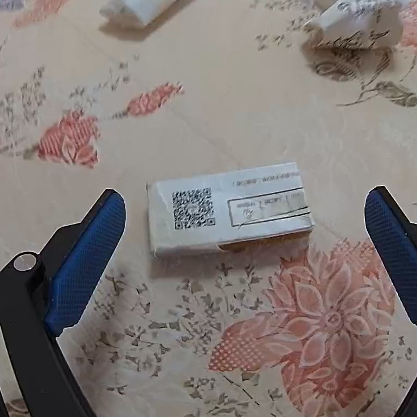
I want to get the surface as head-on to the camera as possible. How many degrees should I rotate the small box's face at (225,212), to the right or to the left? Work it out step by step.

Normal (right, down, forward): x=-0.07, y=-0.32, z=-0.94
Result: Turn it 2° to the right

